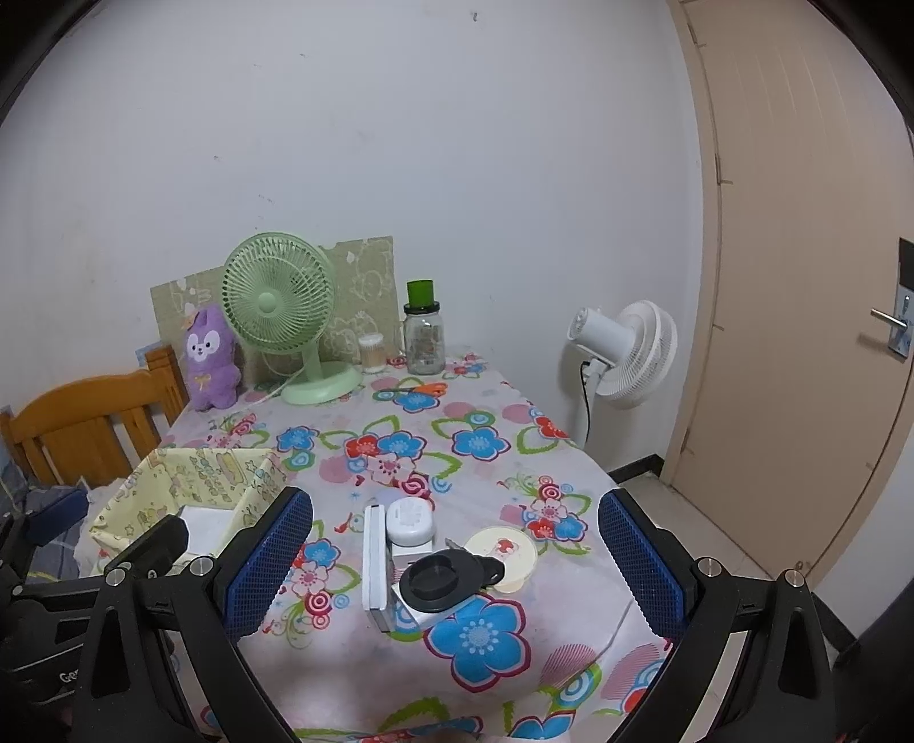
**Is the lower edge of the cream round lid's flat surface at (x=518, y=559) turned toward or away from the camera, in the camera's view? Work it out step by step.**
Normal (right, down, forward): [-0.05, -0.92, -0.39]
Result: toward the camera

